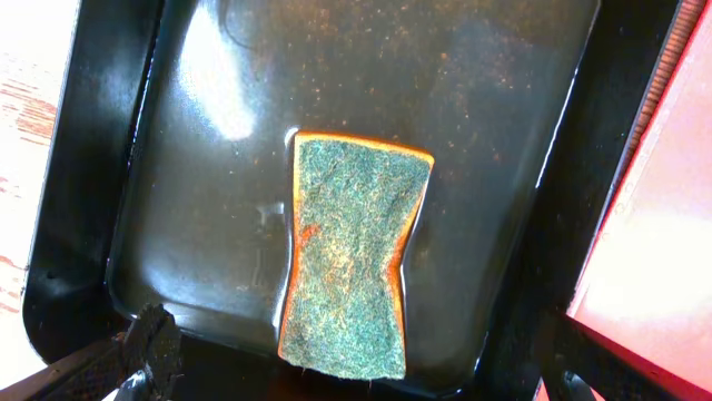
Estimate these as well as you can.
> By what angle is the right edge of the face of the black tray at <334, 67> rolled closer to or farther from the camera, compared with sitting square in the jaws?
0°
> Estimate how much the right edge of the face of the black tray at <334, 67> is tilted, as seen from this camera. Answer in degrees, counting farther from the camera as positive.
-3
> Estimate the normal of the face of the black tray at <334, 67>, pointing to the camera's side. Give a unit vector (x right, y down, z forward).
(0.00, 0.11, -0.99)
